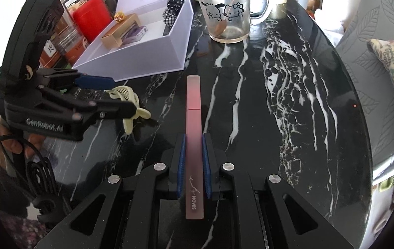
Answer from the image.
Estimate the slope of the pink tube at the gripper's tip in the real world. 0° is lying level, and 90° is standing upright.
4°

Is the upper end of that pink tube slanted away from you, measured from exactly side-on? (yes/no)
yes

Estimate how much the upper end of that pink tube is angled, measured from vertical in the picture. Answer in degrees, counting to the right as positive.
-1

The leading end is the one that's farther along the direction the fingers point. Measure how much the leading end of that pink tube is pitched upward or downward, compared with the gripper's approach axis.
41° up

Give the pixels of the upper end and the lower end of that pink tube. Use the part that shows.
(x=192, y=75) and (x=195, y=219)

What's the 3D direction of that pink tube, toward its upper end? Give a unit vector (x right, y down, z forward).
[-0.03, -0.91, 0.40]

